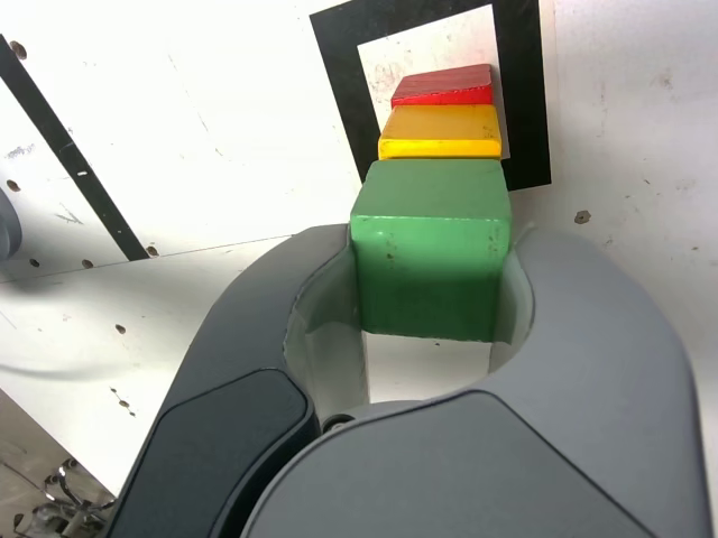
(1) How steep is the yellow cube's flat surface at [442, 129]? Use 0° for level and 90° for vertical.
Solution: 89 degrees
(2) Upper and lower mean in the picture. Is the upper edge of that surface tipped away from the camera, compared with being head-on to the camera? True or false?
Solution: True
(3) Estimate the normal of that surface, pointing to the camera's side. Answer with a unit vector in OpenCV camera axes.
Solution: x=-0.09, y=-0.81, z=-0.58
